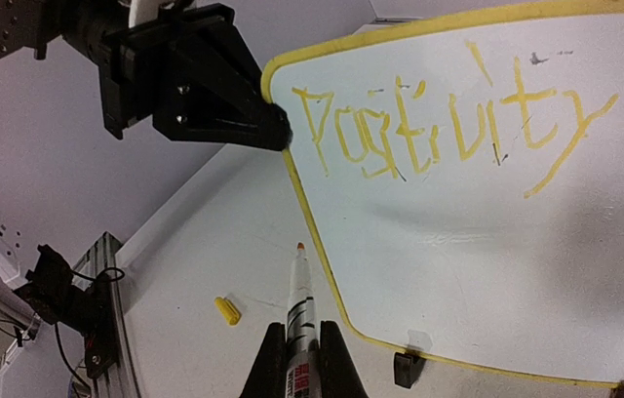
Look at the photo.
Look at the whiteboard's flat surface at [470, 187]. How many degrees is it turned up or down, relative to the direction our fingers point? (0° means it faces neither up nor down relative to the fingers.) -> Down by 7 degrees
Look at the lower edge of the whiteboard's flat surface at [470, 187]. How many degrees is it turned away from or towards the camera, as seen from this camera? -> Away from the camera by 32 degrees
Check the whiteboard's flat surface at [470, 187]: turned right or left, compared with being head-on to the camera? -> Left
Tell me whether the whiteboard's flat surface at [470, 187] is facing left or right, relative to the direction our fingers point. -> Left
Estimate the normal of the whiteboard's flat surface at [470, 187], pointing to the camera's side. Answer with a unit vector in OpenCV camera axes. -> [-0.54, 0.53, -0.65]
